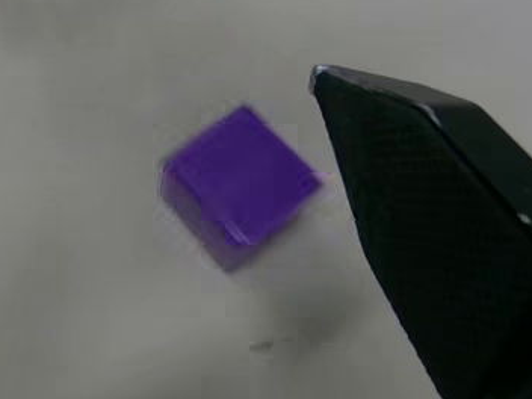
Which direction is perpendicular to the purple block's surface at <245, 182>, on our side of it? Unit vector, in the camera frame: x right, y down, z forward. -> [0.10, -0.40, -0.91]
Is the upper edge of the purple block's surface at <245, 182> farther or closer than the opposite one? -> Farther.
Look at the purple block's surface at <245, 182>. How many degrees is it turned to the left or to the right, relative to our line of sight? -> 5 degrees right.
